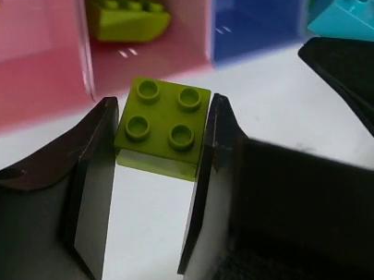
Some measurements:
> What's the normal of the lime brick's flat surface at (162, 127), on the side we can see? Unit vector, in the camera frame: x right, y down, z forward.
[0.09, -0.37, -0.93]
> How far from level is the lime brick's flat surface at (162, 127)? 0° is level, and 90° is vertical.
62 degrees
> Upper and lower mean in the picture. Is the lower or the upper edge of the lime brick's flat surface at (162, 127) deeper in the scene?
The upper edge
